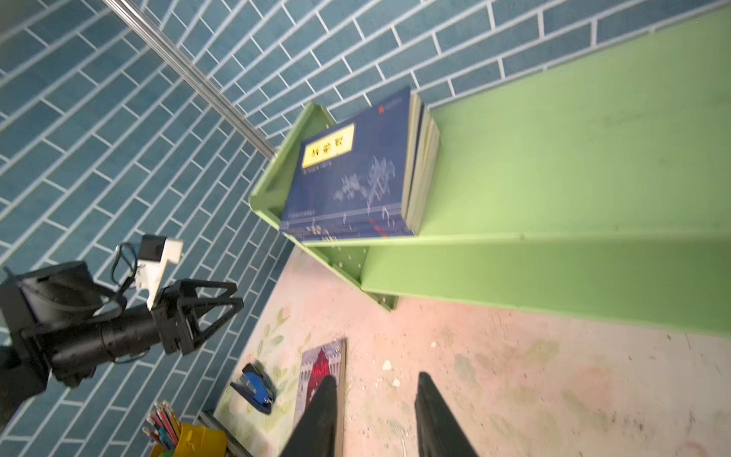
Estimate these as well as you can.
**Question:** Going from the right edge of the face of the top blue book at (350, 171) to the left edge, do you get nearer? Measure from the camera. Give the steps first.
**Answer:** Normal (right, down, forward): (-0.63, -0.32, -0.71)
Result: no

